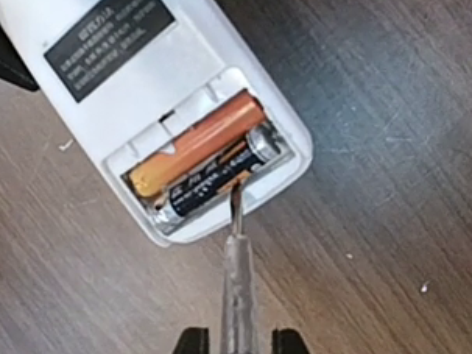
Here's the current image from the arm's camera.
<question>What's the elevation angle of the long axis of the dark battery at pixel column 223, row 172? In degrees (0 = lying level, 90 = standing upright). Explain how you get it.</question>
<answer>Ends: left column 170, row 208; right column 276, row 136
Axis, right to left (right, down, forward): [-0.78, 0.53, 0.33]
Up: [-0.07, 0.14, -0.99]
Result: 12°.</answer>
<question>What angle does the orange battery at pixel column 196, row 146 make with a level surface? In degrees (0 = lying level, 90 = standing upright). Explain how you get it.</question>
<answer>Ends: right column 258, row 102; left column 134, row 189
Axis, left to right (right, down, forward): [0.78, -0.51, -0.37]
Up: [-0.07, 0.14, -0.99]
Result: 14°.</answer>
